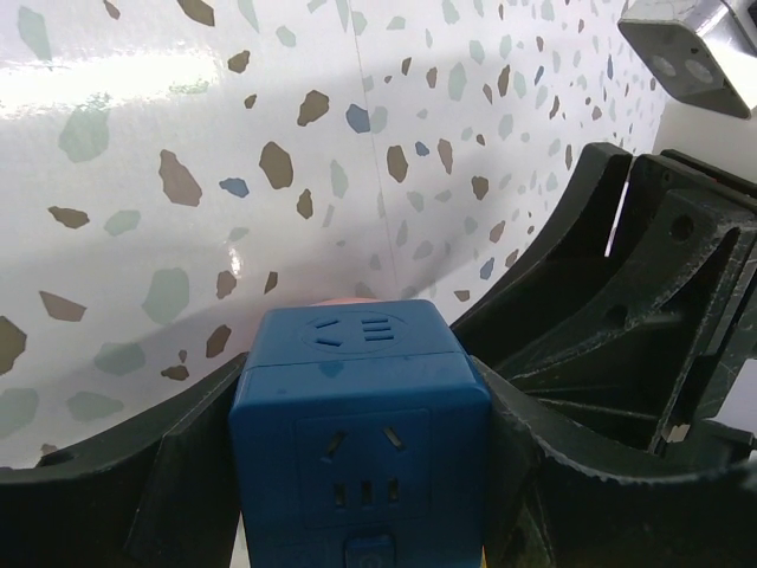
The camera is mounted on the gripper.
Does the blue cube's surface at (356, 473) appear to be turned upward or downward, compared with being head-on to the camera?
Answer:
Downward.
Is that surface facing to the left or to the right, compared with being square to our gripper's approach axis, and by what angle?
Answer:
8 degrees to the right.
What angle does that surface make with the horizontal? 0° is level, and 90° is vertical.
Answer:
38 degrees.
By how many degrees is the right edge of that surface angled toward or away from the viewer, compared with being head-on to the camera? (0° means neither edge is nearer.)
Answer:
5 degrees away from the viewer.
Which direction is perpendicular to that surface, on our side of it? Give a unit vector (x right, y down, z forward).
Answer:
[0.12, 0.22, -0.97]
